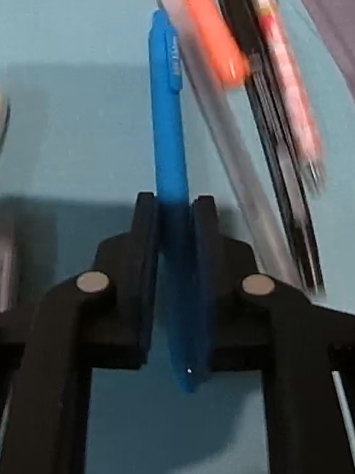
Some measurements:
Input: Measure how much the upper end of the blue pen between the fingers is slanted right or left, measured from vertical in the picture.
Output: Left by 5°.
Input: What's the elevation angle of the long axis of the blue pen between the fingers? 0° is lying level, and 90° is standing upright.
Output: 3°.
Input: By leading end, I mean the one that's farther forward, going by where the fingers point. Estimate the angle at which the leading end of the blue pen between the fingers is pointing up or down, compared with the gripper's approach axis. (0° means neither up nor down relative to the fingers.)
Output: Up by 50°.
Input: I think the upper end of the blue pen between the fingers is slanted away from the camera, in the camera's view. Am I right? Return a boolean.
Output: True
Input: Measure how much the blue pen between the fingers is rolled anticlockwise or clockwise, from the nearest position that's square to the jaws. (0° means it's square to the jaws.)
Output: Anticlockwise by 6°.
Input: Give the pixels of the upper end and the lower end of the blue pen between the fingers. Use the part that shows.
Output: 159,9 and 190,391
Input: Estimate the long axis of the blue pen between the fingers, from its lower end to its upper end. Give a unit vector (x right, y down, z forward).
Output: x=-0.08, y=-0.99, z=0.11
